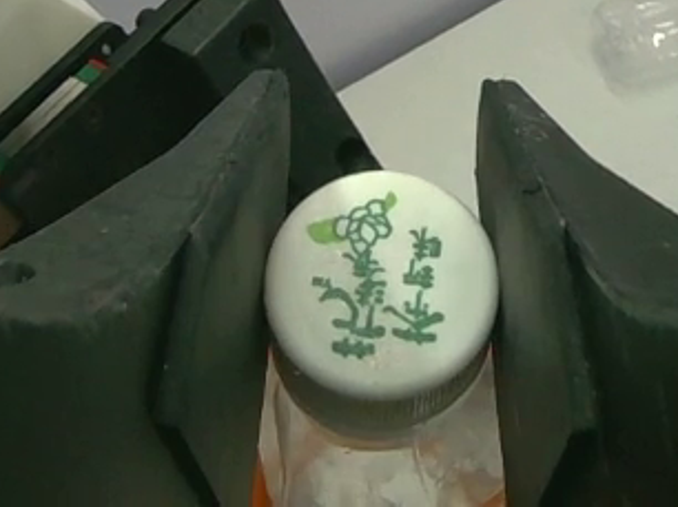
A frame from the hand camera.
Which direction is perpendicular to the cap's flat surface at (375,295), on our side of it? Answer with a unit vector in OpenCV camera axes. (-0.09, -0.33, -0.94)
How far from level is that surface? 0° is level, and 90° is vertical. 11°
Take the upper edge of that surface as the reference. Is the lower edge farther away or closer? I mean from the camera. closer
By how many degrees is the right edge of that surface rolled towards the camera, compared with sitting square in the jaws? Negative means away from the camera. 2
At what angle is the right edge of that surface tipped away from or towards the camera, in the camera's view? 3° towards the camera
